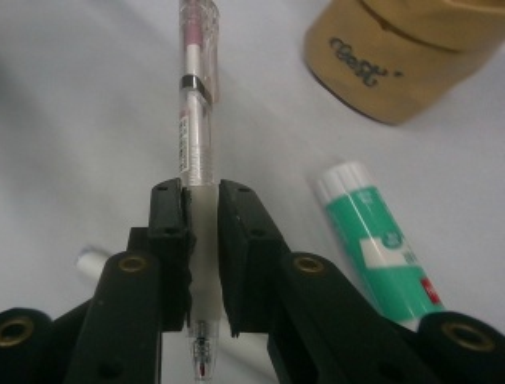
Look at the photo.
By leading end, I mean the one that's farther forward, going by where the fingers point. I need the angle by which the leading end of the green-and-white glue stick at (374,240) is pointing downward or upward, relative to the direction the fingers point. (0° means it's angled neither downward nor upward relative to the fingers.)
48 deg up
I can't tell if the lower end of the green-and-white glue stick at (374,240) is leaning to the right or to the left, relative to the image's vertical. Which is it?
right
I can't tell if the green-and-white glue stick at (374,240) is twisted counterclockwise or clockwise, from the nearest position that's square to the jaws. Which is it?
CCW
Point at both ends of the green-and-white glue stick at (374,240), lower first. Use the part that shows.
(418,326) and (336,166)
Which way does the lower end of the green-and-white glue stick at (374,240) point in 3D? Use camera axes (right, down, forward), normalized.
[0.33, 0.89, -0.32]
